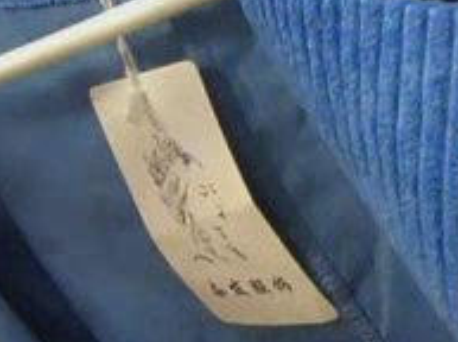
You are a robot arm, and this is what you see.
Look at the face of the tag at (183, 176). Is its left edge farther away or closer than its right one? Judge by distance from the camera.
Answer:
farther away
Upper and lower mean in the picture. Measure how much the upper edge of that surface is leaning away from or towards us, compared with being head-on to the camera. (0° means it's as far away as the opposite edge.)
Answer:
towards by 18 degrees
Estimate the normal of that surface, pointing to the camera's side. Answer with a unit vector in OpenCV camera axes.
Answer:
[-0.53, 0.25, -0.81]
